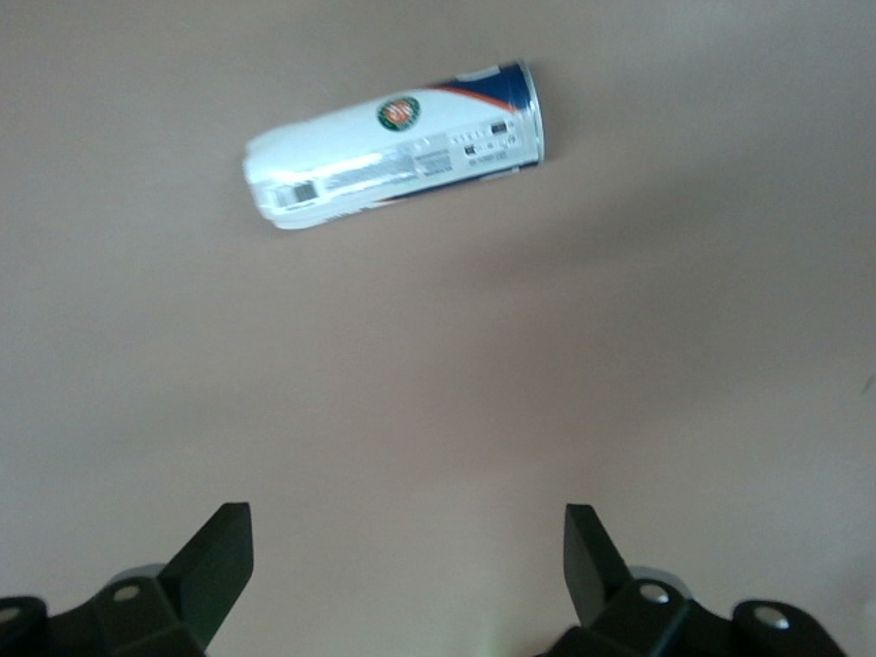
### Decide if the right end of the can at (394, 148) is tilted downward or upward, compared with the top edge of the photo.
Up

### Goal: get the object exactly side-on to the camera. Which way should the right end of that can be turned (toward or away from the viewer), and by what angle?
Turn it away from the viewer by 6 degrees

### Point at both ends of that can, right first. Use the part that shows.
(540, 103) and (250, 193)

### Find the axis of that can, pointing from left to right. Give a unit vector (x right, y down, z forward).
(0.96, -0.26, -0.11)

